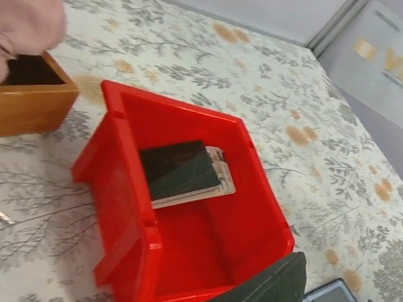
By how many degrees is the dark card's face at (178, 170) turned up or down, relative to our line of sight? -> up by 36 degrees
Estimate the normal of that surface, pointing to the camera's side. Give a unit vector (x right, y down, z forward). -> x=-0.04, y=-0.62, z=-0.78
